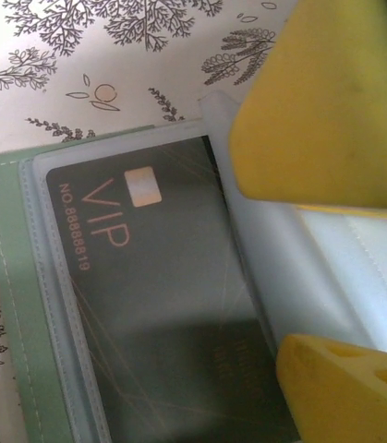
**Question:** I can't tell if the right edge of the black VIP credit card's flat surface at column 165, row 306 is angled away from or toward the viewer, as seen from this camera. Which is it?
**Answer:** away from the viewer

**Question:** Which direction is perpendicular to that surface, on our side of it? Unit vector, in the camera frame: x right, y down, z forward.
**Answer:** x=0.28, y=-0.23, z=-0.93

